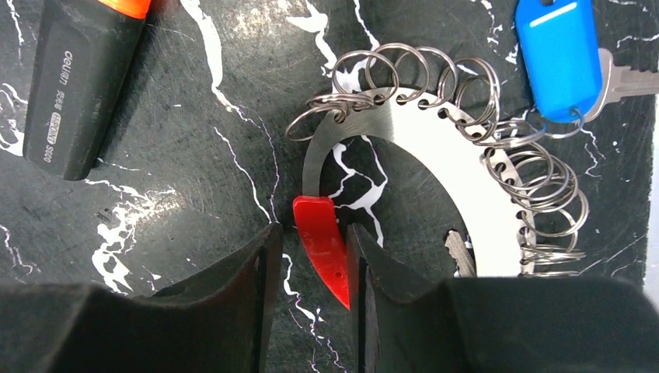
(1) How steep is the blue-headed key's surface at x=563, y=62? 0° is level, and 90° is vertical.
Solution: 10°.
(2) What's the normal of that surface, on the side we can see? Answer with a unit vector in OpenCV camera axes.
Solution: x=-0.22, y=0.41, z=-0.88
